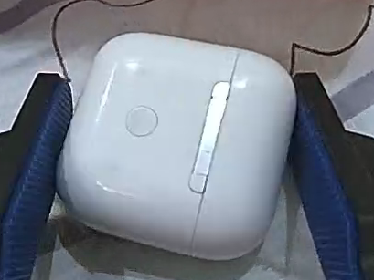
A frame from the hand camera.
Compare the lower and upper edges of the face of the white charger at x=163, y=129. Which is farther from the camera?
The upper edge
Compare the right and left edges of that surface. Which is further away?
The left edge
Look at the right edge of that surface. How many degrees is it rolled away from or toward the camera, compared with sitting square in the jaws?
9° toward the camera
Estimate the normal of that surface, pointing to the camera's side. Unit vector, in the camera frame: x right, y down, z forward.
[-0.14, -0.25, -0.96]
